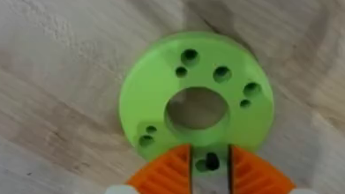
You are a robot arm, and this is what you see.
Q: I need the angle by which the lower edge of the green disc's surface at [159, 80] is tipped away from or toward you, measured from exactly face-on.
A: away from me by 21 degrees
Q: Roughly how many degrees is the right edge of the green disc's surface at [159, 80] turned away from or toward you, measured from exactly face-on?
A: toward me by 5 degrees
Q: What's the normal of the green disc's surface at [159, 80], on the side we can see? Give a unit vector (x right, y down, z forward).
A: [-0.05, 0.39, -0.92]
